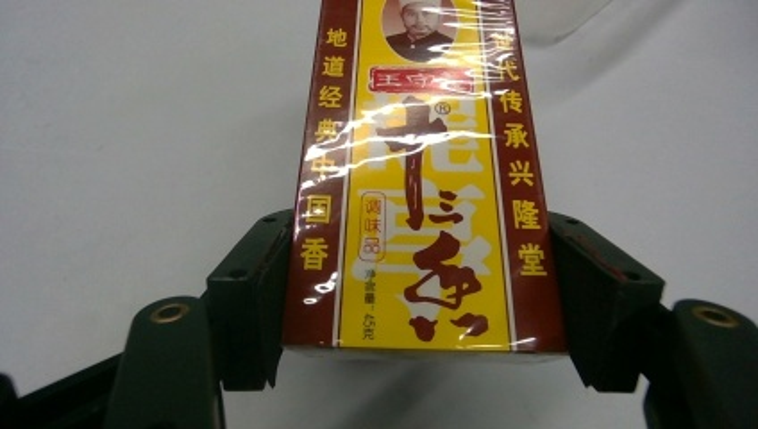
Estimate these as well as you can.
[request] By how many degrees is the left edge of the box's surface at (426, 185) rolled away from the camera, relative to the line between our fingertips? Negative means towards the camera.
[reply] -1
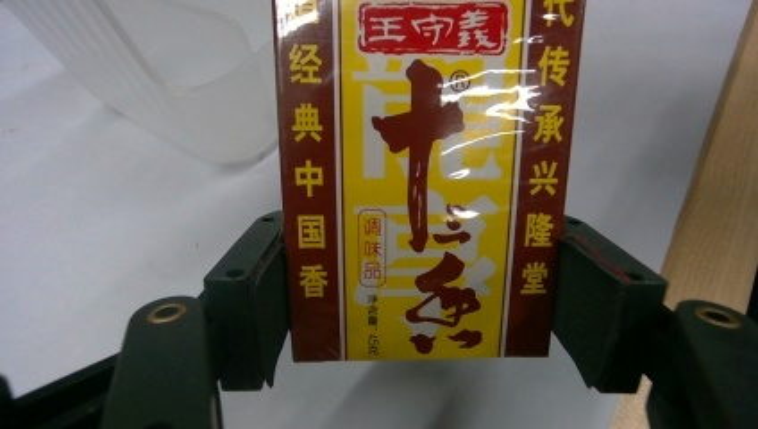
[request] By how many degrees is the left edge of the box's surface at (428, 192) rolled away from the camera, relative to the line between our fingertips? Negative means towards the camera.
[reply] 0
